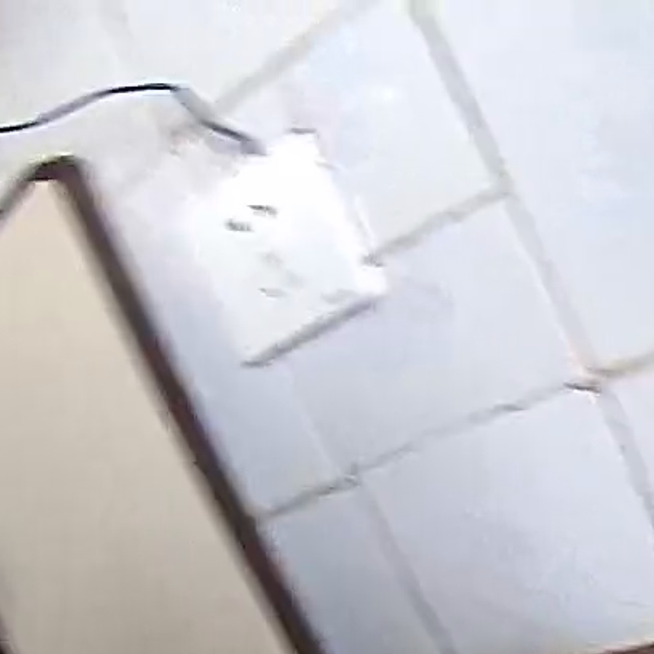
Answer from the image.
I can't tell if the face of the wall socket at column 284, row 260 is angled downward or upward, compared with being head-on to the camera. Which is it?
Down.

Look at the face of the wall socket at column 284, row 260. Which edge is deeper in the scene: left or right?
Left.

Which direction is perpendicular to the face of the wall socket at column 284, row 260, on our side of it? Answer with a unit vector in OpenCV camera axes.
[-0.57, 0.35, -0.75]

